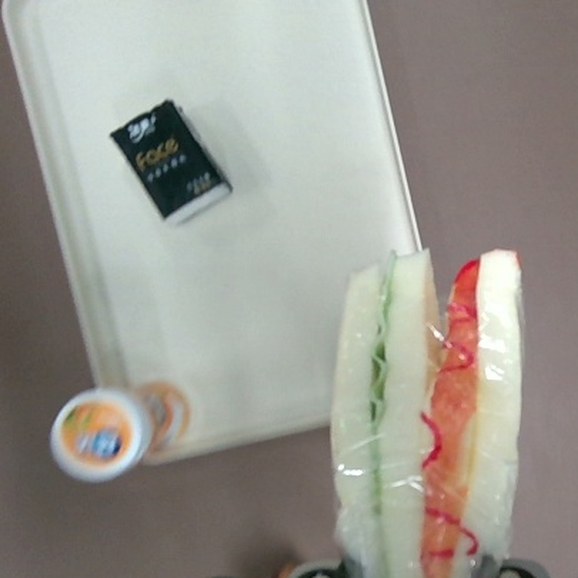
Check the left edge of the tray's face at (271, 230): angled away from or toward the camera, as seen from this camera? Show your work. Normal (right, down, forward): (-0.22, -0.08, -0.97)
Result: Away.
